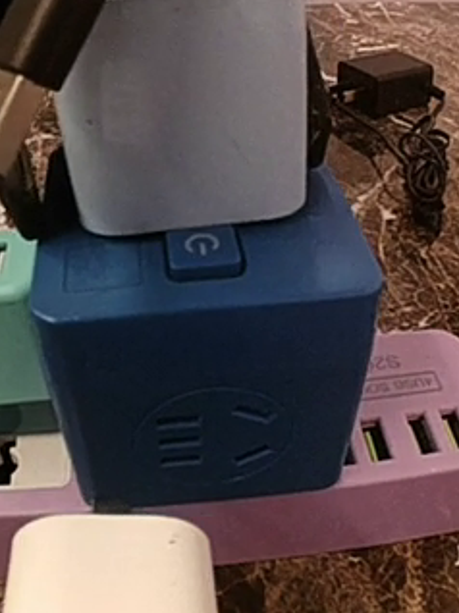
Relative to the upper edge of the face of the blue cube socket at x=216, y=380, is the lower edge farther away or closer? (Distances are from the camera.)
farther away
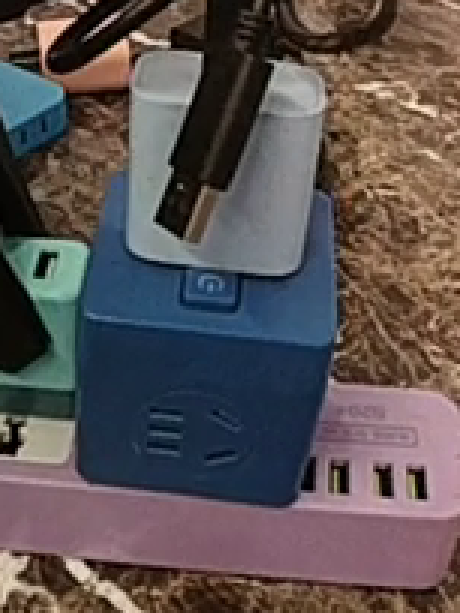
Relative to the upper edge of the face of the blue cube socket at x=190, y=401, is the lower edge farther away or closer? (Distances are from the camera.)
farther away
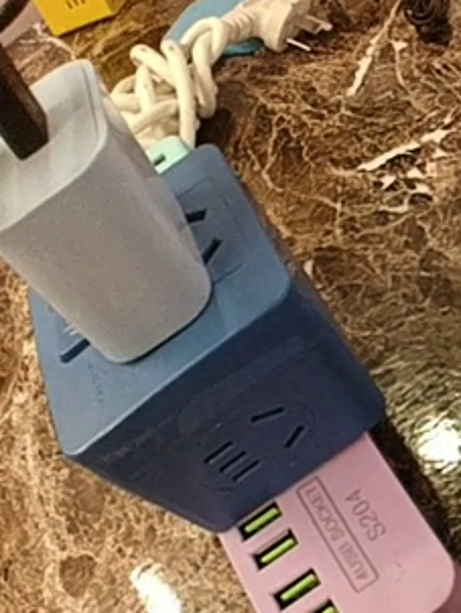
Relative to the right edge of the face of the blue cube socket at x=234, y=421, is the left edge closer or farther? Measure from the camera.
closer
